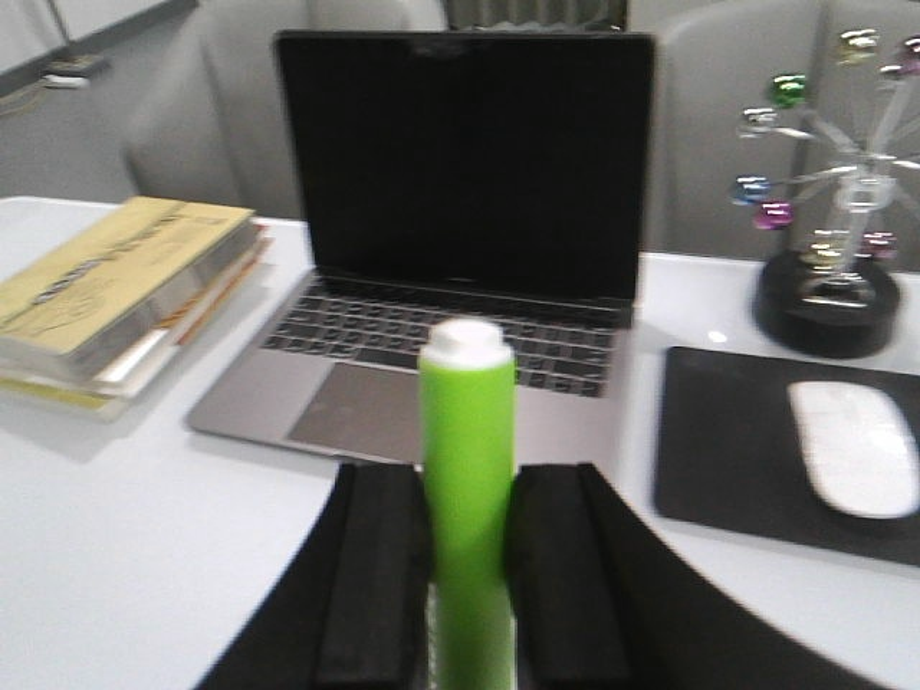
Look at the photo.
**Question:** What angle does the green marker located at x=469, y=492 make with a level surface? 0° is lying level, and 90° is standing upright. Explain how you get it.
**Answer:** Ends: lower x=472, y=689; upper x=466, y=319
Axis, upper to lower (right, down, forward): [0.02, 0.94, 0.35]
Up: [-0.08, -0.74, -0.66]
Result: 69 degrees

